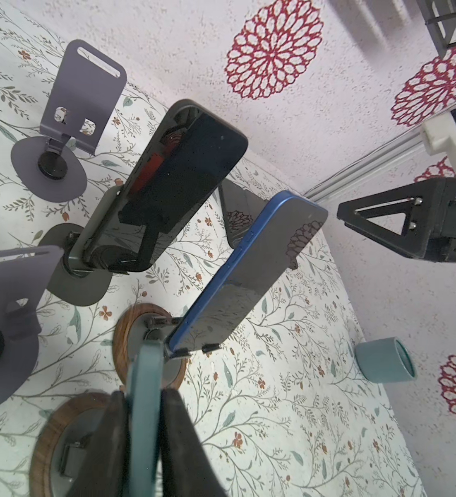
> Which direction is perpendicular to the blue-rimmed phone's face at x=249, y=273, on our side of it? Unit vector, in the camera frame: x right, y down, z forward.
x=0.56, y=0.63, z=-0.53
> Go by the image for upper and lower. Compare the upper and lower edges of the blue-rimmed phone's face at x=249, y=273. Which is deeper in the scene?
The lower edge.
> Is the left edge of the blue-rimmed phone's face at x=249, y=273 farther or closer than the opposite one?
Closer.
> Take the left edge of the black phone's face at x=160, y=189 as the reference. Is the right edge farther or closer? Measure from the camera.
Farther.
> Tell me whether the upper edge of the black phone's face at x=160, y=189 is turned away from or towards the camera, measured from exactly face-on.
Towards the camera.
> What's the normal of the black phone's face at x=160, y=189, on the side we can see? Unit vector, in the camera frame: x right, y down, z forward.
x=0.45, y=0.74, z=-0.49
